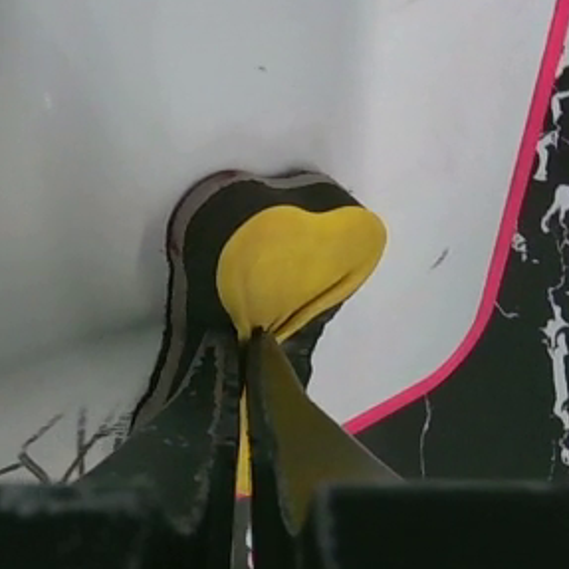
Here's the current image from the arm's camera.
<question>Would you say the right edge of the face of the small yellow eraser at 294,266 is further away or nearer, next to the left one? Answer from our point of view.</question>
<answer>further away</answer>
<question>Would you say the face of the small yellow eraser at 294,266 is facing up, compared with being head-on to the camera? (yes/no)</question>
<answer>no</answer>
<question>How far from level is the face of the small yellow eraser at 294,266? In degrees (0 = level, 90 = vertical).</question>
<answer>19°</answer>
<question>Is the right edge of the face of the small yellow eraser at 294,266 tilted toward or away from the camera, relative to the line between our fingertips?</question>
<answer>away</answer>
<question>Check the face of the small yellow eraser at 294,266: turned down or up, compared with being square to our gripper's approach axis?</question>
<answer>up</answer>
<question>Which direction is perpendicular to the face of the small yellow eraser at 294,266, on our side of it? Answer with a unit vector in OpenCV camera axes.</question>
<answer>x=0.53, y=0.34, z=-0.77</answer>
